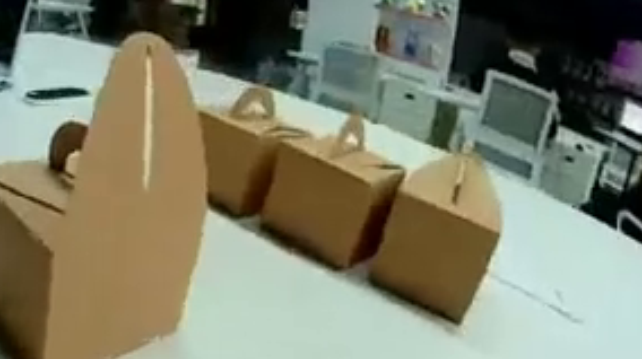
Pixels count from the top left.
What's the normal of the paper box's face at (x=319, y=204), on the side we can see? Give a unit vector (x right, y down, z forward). (-0.47, 0.11, -0.88)
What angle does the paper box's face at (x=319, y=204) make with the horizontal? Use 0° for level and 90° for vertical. 89 degrees.
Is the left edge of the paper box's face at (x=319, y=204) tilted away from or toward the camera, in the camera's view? Away.
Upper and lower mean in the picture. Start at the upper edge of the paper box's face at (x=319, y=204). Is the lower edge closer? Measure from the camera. No.
